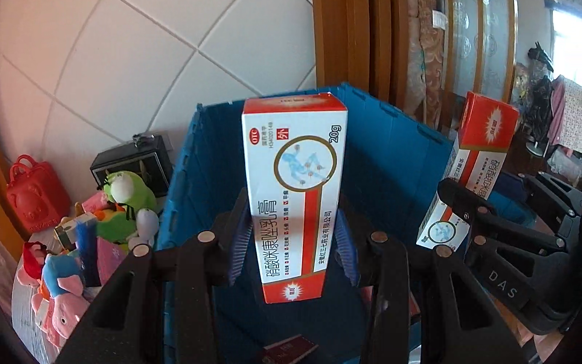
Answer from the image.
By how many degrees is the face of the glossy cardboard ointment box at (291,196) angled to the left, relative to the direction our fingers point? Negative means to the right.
-6
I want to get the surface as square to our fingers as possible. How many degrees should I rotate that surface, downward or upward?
Turn it 4 deg up
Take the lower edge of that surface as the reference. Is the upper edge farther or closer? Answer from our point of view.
Closer
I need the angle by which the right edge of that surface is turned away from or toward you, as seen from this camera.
8 deg away
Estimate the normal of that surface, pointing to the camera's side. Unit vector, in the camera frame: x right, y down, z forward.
(0.11, 0.51, -0.85)
